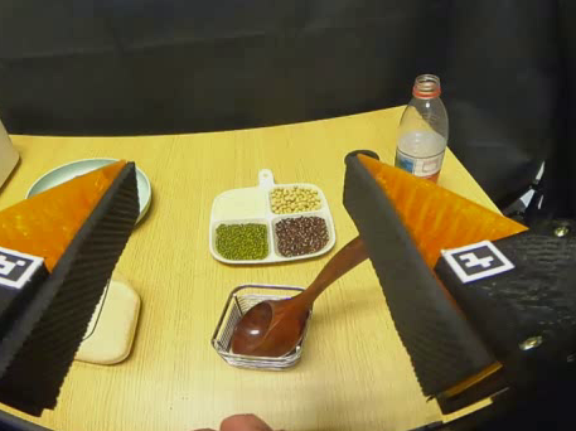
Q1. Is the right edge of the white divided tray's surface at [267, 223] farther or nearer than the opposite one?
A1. nearer

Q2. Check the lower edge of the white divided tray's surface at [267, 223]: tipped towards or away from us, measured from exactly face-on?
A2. towards us

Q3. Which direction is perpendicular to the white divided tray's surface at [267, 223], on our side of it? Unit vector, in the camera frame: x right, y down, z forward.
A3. (-0.09, -0.59, -0.80)

